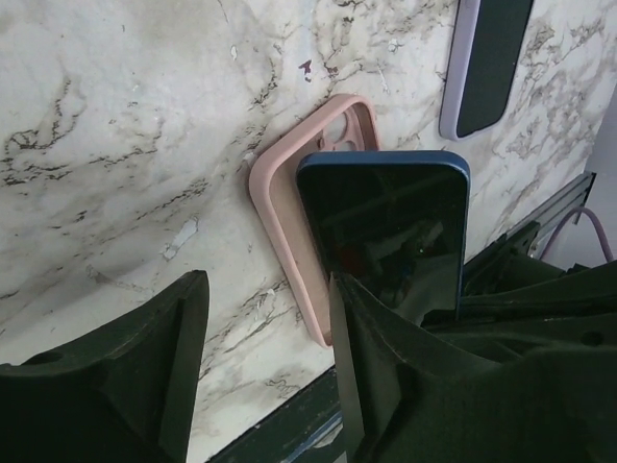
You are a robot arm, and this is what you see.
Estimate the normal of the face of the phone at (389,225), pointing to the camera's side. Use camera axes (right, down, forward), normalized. [-0.25, 0.73, -0.63]
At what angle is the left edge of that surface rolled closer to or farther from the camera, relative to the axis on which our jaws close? 16 degrees farther
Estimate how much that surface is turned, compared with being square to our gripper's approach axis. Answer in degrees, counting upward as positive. 0
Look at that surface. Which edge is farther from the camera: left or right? Left
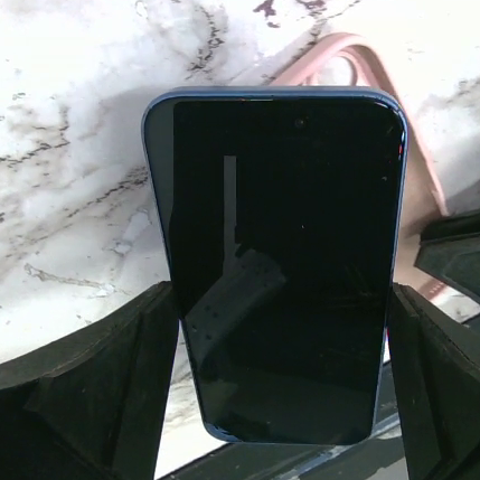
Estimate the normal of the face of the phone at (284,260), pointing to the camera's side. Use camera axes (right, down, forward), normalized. [-0.15, 0.49, -0.86]
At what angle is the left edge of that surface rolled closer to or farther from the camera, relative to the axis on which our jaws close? 1 degree farther
